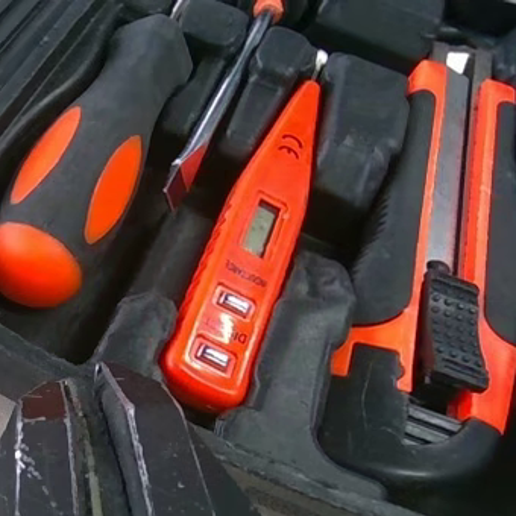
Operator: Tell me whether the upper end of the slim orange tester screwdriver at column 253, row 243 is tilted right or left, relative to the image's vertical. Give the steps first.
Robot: Ends: upper column 325, row 52; lower column 192, row 406
Result: Right
